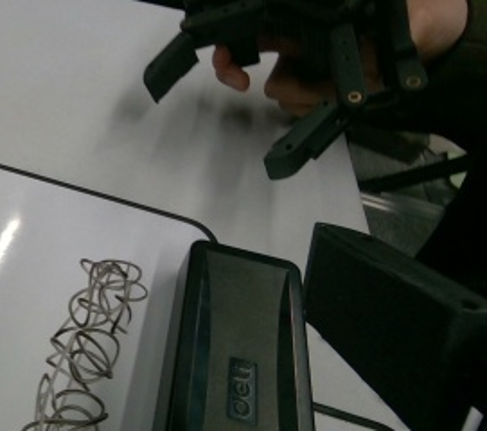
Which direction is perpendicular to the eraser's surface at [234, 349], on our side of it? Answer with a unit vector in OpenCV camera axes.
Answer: (0.33, -0.64, -0.69)
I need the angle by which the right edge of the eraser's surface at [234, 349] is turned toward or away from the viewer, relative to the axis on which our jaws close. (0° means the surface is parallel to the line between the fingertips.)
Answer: 5° away from the viewer.
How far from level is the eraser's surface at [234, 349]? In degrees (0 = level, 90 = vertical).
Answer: 3°.
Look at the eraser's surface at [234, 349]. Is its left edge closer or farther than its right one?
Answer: Closer.
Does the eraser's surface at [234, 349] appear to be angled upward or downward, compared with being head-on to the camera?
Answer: Upward.
